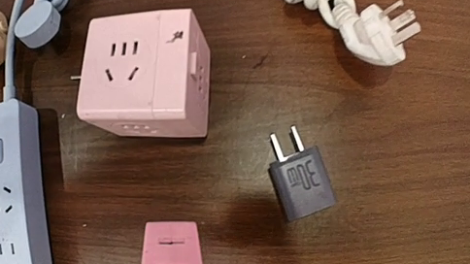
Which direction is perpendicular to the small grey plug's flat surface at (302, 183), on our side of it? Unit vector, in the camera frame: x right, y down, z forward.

[-0.09, -0.18, -0.98]

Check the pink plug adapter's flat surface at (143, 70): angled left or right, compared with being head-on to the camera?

Left

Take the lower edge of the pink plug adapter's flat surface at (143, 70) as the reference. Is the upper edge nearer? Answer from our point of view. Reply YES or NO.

NO

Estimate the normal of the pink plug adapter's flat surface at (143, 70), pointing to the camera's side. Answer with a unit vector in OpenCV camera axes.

[-0.09, -0.17, -0.98]

